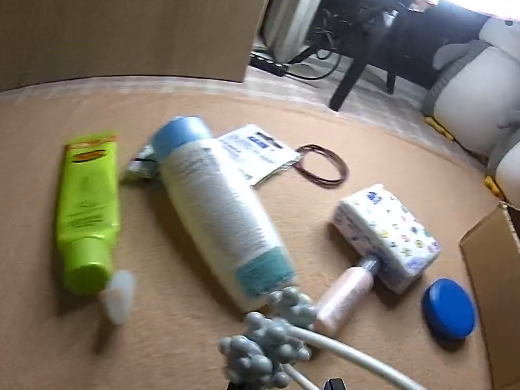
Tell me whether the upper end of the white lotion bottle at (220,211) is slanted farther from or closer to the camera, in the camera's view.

Farther.

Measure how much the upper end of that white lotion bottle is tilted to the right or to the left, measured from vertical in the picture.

Left by 30 degrees.

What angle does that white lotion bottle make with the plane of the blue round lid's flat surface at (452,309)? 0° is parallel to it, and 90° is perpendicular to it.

9 degrees.

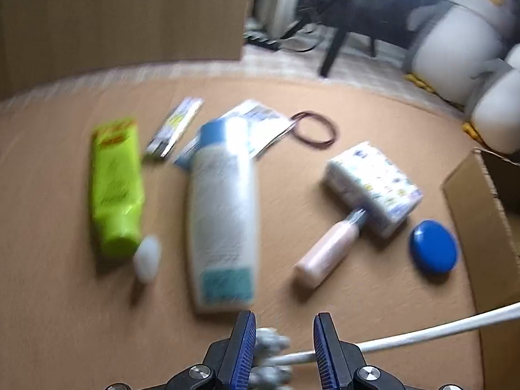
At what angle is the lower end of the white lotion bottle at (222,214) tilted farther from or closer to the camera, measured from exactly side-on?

Closer by 29 degrees.

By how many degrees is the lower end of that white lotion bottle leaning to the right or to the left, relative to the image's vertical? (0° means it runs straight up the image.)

0 degrees.

